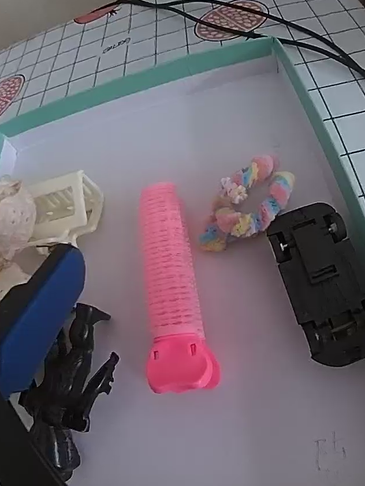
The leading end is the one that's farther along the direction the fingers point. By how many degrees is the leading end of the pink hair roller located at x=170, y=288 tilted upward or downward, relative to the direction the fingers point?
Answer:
upward by 33 degrees
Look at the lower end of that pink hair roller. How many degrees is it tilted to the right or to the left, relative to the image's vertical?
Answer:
to the right by 9 degrees
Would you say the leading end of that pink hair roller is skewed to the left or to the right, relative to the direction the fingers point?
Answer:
to the left
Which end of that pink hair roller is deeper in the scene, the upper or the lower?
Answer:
the upper end
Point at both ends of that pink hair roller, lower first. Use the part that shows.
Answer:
x=188, y=391 and x=157, y=183
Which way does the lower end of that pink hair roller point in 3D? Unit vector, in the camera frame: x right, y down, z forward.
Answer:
x=0.13, y=0.88, z=-0.45
